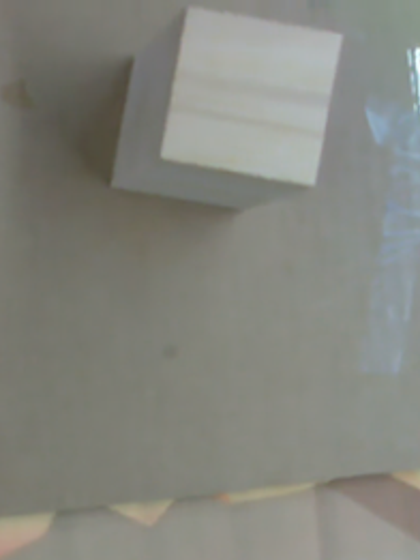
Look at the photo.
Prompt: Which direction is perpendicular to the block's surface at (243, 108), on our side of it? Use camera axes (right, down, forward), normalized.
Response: x=0.39, y=-0.07, z=-0.92

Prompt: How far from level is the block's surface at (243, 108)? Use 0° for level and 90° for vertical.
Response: 1 degree

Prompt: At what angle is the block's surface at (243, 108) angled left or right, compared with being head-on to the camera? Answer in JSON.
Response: {"direction": "right", "degrees": 25}

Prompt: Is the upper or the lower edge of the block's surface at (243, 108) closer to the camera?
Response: lower

